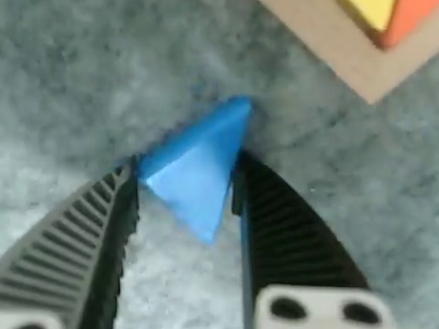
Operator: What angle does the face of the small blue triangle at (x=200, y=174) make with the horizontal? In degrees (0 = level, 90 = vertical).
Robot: 3 deg.
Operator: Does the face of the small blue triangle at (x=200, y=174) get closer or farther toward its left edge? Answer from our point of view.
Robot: Closer.
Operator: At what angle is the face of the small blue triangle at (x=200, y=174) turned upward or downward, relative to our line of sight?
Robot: 40 deg down.
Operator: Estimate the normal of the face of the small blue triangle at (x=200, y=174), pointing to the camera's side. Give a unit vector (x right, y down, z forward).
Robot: x=0.22, y=0.61, z=-0.76
